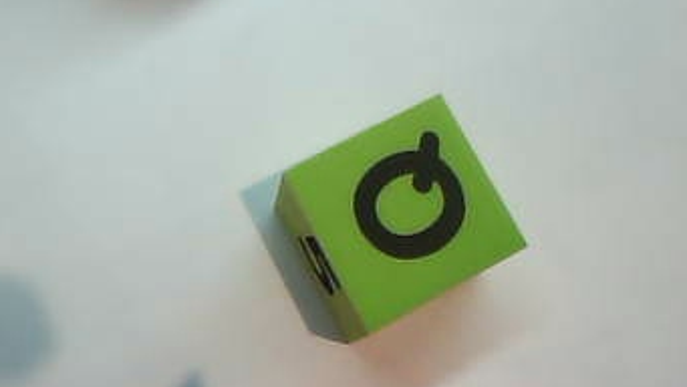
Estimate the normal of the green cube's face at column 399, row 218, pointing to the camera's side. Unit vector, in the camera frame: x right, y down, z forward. [0.13, -0.20, -0.97]
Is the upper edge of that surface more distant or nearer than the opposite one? more distant
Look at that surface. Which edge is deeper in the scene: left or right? right
